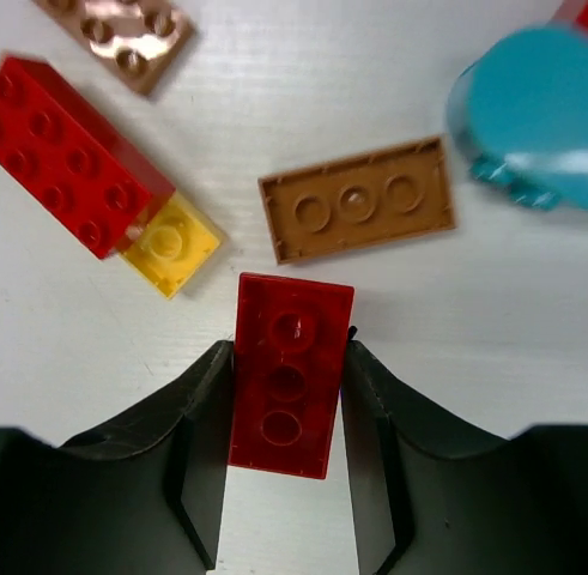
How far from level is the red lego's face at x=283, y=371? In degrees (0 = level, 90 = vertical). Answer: 8°
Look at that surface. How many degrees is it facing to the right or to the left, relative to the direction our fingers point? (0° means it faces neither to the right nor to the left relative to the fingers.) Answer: 3° left
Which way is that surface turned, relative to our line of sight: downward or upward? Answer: down
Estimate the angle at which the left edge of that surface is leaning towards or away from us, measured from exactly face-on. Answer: 4° away
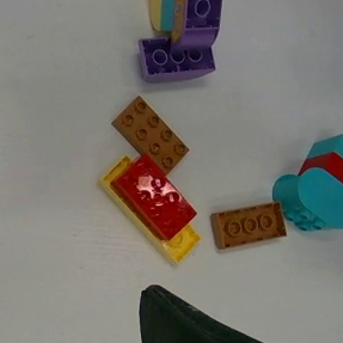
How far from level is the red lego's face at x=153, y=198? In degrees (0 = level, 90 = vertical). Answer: 9°
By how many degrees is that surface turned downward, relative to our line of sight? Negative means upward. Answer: -4
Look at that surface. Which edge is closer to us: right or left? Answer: left
